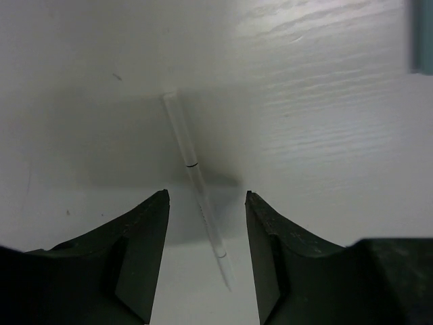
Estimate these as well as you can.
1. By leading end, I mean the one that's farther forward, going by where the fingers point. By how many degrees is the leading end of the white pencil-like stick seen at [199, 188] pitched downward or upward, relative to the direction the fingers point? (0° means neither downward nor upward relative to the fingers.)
upward by 69 deg
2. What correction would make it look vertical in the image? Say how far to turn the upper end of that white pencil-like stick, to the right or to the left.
turn it to the right by 17 deg
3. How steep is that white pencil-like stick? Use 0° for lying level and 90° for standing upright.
0 deg
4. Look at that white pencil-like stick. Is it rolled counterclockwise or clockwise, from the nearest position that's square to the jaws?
counterclockwise
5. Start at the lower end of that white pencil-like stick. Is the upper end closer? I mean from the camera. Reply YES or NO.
YES
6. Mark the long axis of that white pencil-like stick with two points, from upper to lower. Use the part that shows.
[169, 92] and [231, 289]
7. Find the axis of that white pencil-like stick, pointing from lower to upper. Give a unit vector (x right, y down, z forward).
(-0.23, -0.86, -0.46)
